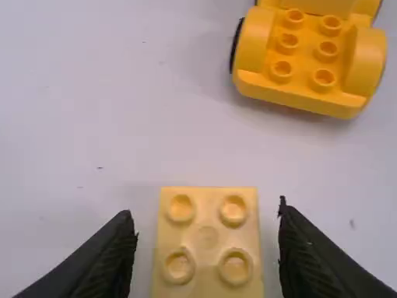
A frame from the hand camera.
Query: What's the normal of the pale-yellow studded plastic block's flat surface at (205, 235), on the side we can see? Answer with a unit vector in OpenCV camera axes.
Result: (-0.06, -0.47, -0.88)
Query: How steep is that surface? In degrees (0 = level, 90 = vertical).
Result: 3°
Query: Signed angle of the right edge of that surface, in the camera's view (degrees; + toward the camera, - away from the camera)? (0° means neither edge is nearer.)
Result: 2
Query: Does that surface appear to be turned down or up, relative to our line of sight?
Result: Up
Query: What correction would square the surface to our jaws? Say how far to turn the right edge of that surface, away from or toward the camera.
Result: Turn it 2° away from the camera
